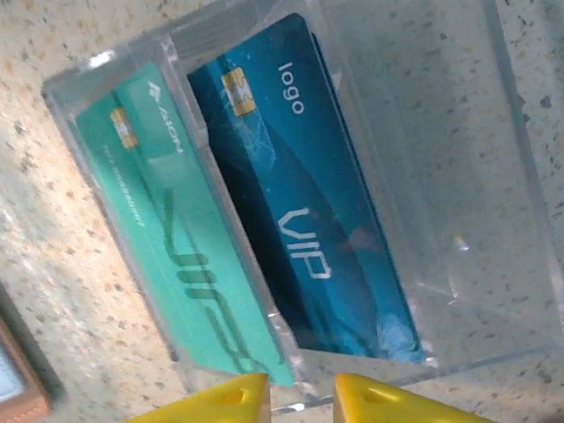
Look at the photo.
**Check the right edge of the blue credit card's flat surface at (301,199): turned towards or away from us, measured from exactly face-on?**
Towards us

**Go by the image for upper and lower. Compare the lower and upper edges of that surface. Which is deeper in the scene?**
The lower edge

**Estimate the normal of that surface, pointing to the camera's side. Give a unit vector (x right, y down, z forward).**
[-0.60, 0.39, -0.70]

